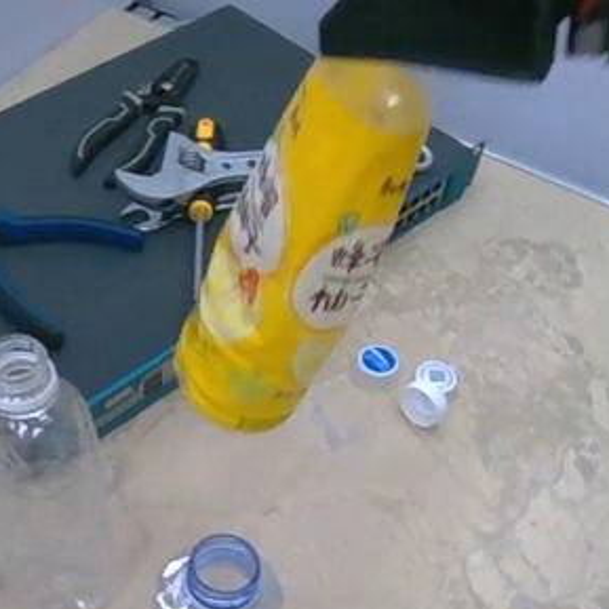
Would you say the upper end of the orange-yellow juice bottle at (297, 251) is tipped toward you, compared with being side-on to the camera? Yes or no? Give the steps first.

Ends: upper (383, 57); lower (221, 423)
Axis, lower to upper (right, down, forward): x=0.36, y=-0.76, z=-0.54
Result: yes

